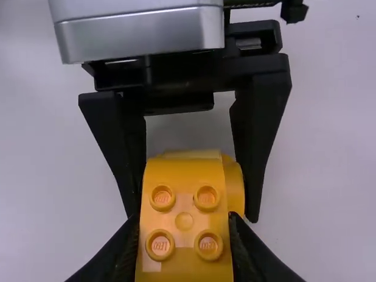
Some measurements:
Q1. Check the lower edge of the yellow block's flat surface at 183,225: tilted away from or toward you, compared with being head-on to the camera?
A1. Toward

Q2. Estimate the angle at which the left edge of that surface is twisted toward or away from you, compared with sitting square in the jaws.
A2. Away by 1°

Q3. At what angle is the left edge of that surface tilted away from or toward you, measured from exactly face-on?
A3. Away by 2°

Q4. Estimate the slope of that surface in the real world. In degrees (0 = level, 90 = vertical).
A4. 6°

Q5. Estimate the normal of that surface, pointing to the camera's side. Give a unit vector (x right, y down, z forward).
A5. x=-0.02, y=-0.46, z=-0.89

